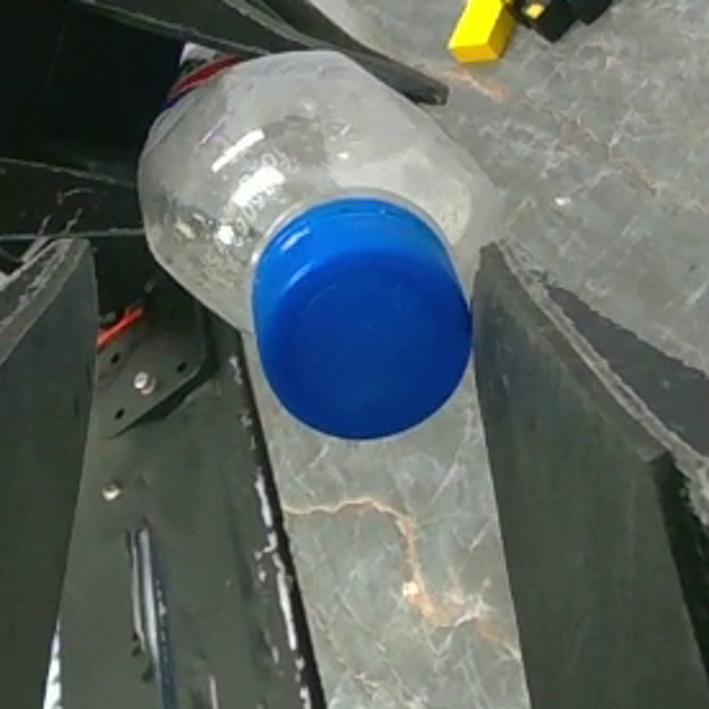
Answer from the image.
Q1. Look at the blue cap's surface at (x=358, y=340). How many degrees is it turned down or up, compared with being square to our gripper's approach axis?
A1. Up by 38 degrees.

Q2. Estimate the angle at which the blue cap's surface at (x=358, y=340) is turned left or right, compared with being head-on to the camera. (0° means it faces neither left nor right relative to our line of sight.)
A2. 0 degrees.

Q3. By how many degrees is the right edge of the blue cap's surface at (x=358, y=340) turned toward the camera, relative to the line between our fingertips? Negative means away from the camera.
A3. 3

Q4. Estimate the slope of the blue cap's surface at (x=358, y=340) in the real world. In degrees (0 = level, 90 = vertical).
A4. 66 degrees.

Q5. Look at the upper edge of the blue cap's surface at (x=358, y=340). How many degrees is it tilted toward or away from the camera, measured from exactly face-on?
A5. Toward the camera by 23 degrees.

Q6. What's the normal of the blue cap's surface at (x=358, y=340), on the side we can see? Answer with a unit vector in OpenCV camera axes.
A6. [-0.01, 0.40, -0.92]

